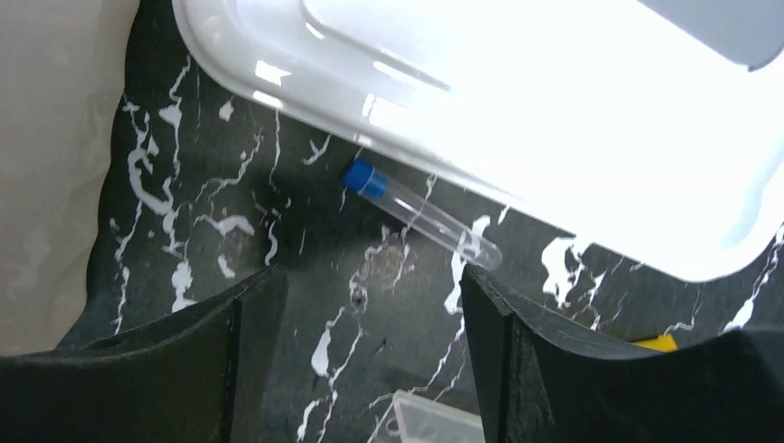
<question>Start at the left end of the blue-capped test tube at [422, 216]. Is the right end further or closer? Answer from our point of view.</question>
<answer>Further</answer>
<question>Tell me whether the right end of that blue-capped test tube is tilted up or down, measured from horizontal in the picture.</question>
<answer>Down</answer>
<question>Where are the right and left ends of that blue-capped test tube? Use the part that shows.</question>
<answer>[499, 265] and [347, 169]</answer>
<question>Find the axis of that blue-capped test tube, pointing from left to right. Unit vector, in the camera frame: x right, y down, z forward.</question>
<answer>(0.81, 0.49, 0.32)</answer>
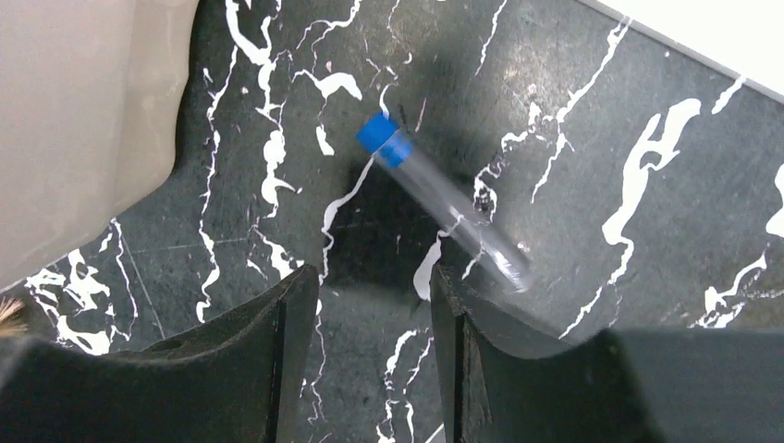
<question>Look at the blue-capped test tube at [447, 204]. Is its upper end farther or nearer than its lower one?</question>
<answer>Nearer</answer>
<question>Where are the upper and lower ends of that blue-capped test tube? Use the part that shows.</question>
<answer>[367, 122] and [528, 288]</answer>
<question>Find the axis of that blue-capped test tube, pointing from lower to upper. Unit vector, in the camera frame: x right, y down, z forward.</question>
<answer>(-0.70, -0.69, -0.17)</answer>
